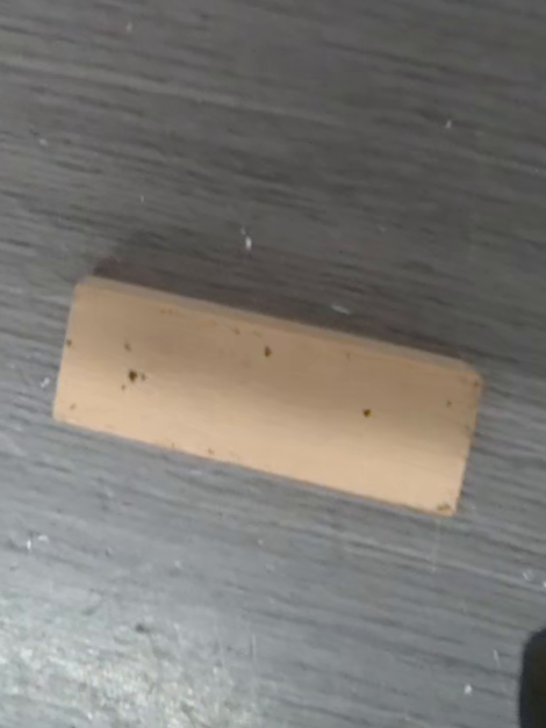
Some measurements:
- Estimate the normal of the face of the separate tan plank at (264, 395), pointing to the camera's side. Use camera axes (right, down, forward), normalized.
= x=0.01, y=0.26, z=-0.97
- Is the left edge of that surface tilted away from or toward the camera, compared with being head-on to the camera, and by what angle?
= 0°
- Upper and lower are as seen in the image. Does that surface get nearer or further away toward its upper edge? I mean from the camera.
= nearer
